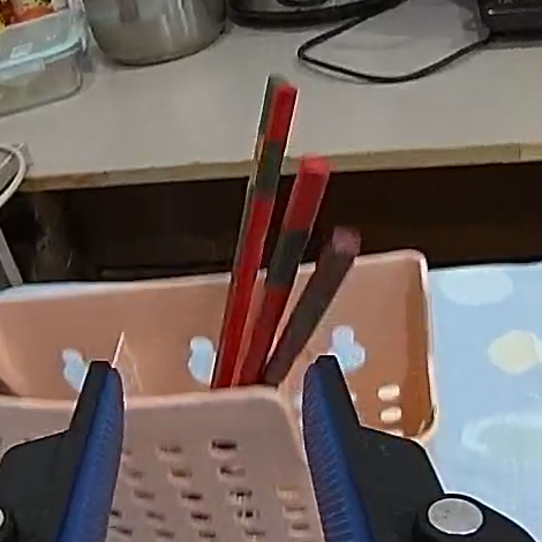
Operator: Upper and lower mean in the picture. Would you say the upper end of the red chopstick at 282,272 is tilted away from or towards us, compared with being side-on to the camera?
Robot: towards us
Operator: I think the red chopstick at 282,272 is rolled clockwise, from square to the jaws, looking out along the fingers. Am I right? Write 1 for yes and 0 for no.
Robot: 1
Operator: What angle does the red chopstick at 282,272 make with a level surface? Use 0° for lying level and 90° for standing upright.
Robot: 66°
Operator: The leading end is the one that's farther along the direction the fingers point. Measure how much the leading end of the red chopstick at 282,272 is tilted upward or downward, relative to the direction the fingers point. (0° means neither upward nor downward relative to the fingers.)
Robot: downward by 70°
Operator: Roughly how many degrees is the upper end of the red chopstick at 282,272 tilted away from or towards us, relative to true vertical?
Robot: towards us by 6°
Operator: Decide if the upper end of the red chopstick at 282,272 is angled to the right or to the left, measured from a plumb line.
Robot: to the right
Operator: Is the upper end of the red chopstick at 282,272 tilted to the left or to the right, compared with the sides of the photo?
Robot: to the right
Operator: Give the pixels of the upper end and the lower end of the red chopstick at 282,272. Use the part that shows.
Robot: 318,156 and 245,387
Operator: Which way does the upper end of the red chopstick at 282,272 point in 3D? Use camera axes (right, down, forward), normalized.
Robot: [0.23, -0.75, -0.62]
